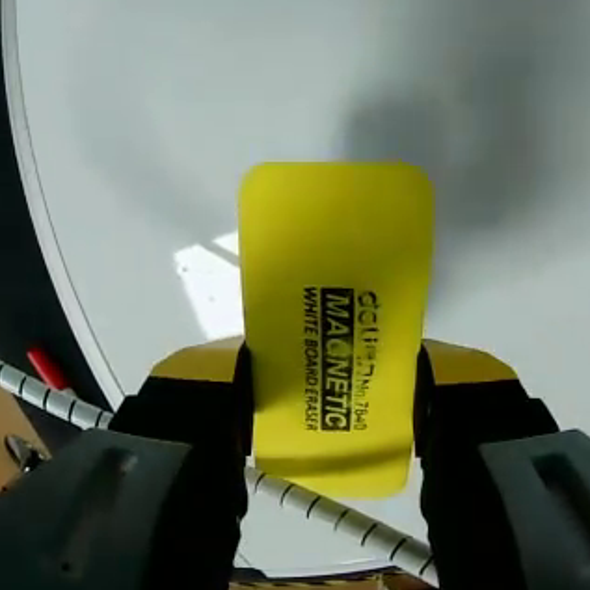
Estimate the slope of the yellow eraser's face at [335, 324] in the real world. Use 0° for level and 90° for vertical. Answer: 5°
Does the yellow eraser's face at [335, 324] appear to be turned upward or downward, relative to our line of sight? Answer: Down
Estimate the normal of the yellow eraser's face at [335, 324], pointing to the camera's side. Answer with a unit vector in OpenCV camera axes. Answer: (-0.07, 0.28, -0.96)
